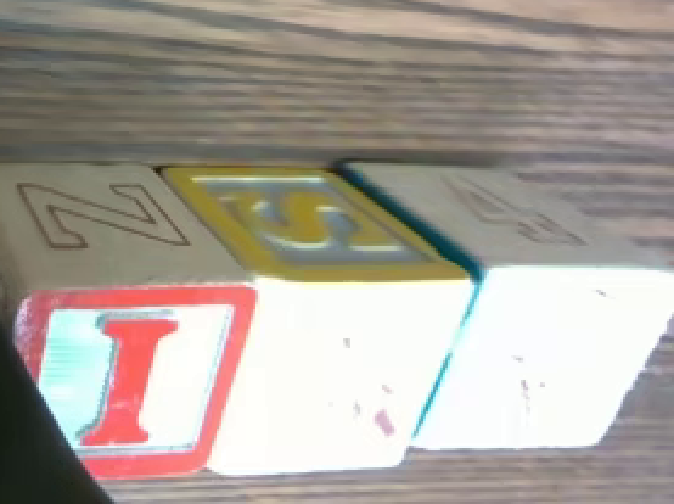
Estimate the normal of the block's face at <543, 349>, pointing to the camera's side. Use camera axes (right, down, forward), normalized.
[0.57, 0.46, -0.68]
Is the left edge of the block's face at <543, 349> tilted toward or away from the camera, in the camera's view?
Toward
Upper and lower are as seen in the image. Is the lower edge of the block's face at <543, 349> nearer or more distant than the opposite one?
More distant
